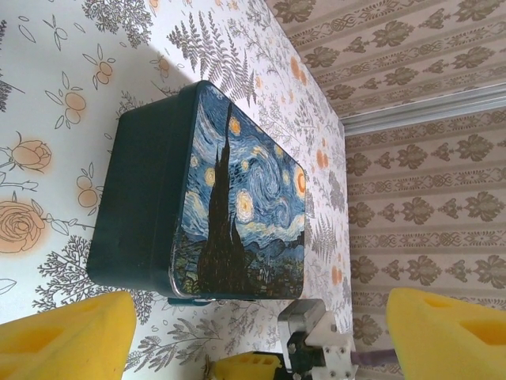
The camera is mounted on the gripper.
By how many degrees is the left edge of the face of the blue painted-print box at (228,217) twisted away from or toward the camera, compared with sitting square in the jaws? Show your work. Normal (right, down, forward): (0.86, -0.10, -0.50)
Line between the fingertips: (1.00, -0.02, -0.02)
Result: 61 degrees toward
